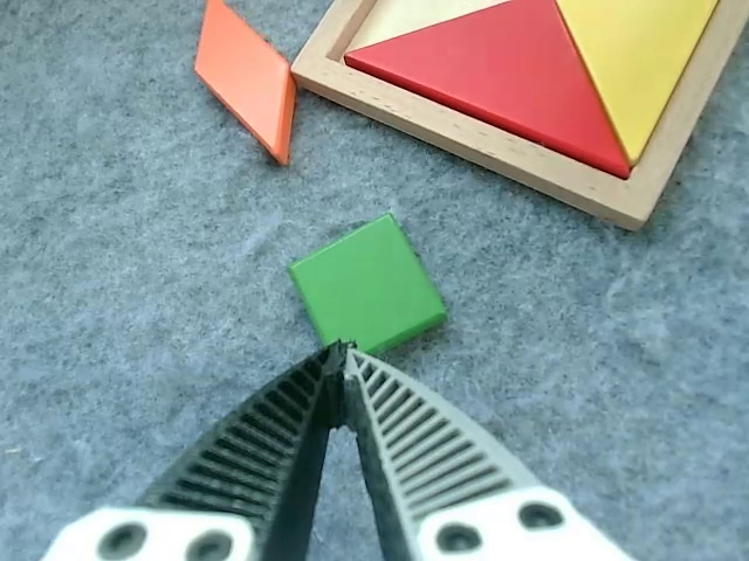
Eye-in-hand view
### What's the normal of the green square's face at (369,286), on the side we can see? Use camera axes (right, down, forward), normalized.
[-0.15, -0.27, -0.95]

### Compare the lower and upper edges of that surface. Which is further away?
The upper edge.

